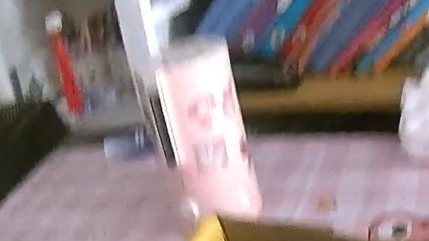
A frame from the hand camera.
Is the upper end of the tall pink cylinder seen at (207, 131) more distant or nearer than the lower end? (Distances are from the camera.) Nearer
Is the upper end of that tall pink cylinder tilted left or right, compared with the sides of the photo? Left
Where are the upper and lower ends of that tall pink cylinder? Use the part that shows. (185, 38) and (235, 223)
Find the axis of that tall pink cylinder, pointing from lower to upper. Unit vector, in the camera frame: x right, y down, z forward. [-0.26, -0.90, -0.36]
